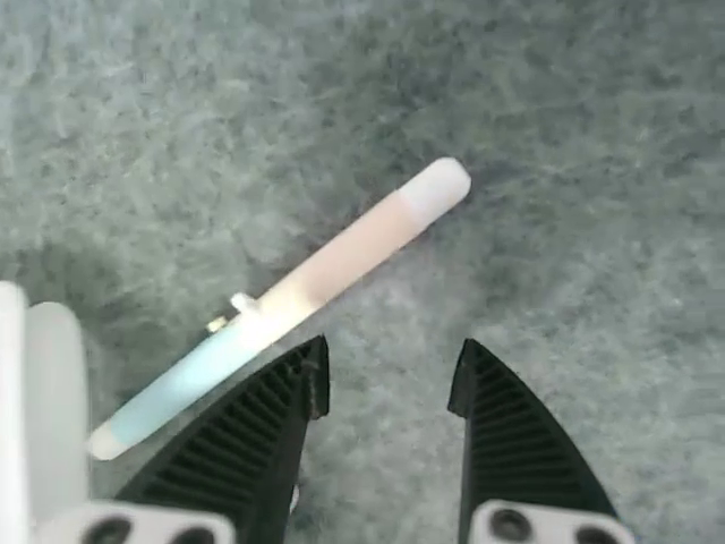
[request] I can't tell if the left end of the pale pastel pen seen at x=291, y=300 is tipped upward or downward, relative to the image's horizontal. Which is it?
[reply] down
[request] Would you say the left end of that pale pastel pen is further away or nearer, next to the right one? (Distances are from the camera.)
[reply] further away
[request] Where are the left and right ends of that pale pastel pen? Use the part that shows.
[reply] x=93, y=455 and x=462, y=167
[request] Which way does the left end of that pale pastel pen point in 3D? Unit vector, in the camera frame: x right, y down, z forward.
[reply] (-0.76, 0.58, 0.31)
